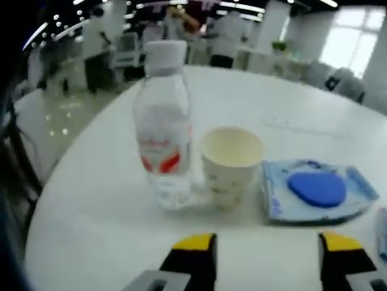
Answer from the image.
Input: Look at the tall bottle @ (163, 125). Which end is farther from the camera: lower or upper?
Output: the lower end
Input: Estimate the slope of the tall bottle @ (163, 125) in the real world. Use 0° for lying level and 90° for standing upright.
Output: 80°
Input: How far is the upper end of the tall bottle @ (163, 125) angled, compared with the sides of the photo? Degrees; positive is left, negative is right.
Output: 3
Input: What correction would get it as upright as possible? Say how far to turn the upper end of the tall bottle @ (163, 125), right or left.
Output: turn it left by 1°
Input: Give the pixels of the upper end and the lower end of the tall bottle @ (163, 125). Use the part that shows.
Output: (166, 40) and (176, 209)
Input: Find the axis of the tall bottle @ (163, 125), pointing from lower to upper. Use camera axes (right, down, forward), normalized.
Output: (-0.03, -0.90, -0.44)
